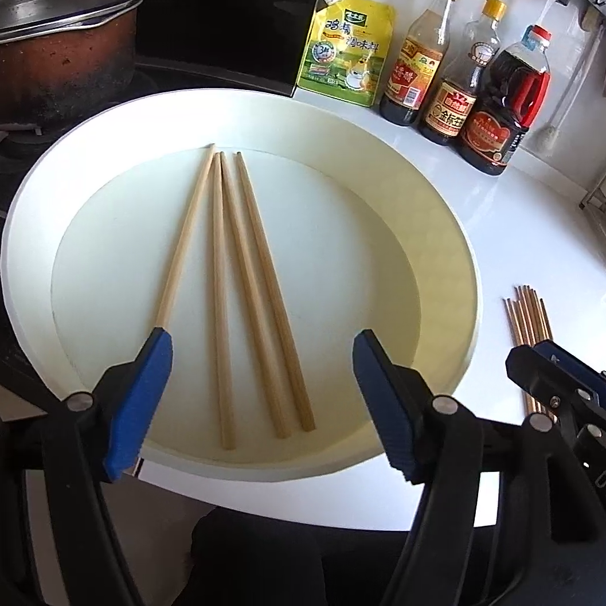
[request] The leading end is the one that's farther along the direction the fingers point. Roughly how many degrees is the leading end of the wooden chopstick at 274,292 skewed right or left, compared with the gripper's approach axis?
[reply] left by 14°
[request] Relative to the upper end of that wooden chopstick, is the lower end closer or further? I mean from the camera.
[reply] closer
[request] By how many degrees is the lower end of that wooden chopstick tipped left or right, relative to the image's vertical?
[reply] right by 14°
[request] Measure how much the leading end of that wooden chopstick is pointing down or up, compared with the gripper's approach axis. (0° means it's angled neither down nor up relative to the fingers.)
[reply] up by 36°
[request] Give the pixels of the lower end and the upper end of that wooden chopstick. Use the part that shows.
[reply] 310,431 and 238,152
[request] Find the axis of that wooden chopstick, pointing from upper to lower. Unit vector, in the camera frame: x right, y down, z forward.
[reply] x=0.26, y=0.86, z=-0.44
